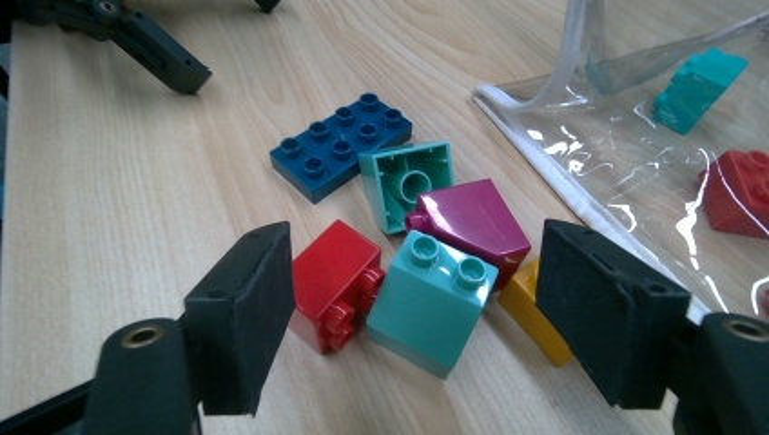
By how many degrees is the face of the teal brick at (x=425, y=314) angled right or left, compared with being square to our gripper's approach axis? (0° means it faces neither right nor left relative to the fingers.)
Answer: Left by 16 degrees.
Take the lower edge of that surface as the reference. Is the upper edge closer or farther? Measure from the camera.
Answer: Closer.
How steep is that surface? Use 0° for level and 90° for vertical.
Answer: 45 degrees.
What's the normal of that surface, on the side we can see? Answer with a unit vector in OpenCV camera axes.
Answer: [-0.27, 0.09, -0.96]
